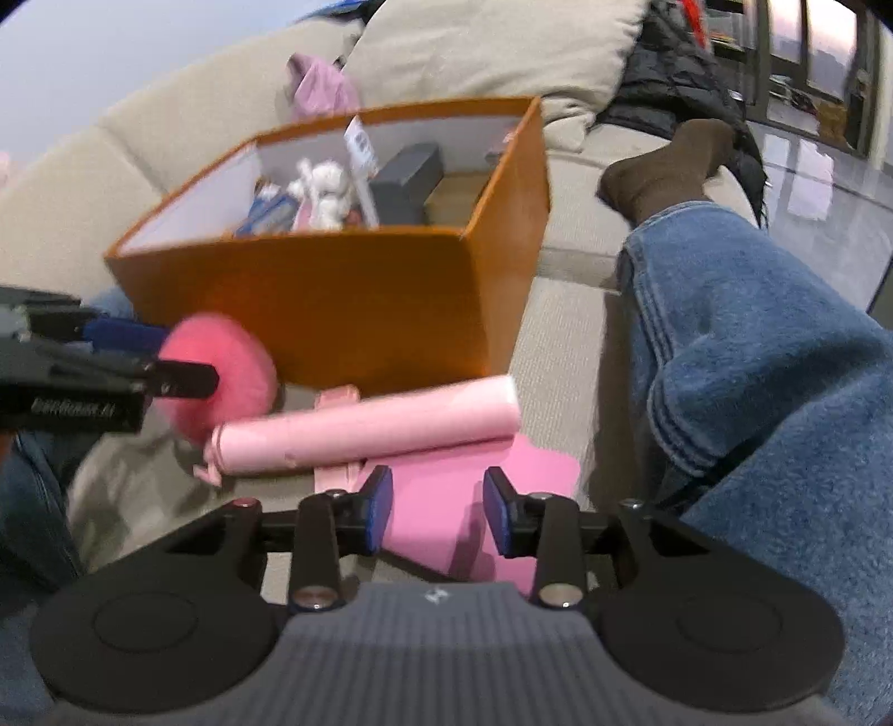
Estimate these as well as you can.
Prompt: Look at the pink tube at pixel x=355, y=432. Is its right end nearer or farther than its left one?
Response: nearer

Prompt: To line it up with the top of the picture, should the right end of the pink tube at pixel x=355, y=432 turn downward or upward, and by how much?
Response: turn it 9° down

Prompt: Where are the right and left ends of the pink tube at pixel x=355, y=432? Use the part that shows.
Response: x=518, y=403 and x=193, y=456

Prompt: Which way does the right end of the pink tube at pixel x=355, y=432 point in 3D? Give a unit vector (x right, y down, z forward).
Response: x=0.98, y=-0.19, z=-0.08

